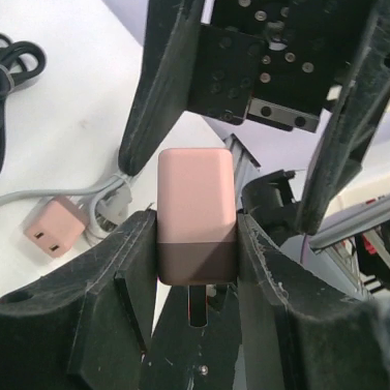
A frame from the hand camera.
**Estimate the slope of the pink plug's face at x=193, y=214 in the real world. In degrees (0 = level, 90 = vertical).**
53°.

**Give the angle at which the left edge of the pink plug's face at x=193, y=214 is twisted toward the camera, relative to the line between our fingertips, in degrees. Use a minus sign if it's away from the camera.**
5

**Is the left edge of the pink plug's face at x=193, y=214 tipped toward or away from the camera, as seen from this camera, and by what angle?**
Toward the camera by 2°.

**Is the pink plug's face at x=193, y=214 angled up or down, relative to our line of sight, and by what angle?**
Up by 5°.

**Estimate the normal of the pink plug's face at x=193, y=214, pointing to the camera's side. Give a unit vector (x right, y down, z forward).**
x=0.04, y=-0.14, z=-0.99

